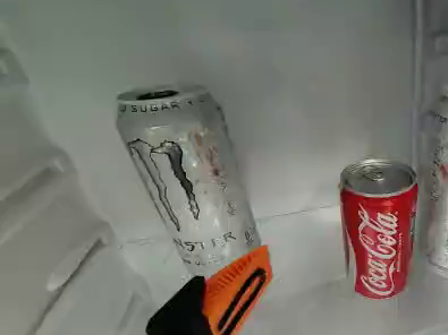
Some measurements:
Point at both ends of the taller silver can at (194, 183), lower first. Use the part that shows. (224, 269) and (161, 86)
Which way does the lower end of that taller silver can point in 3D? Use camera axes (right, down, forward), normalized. x=0.21, y=0.91, z=0.35
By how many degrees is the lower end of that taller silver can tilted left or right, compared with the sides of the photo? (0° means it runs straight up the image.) 19° right.
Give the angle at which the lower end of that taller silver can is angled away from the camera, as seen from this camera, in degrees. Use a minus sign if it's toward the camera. 24
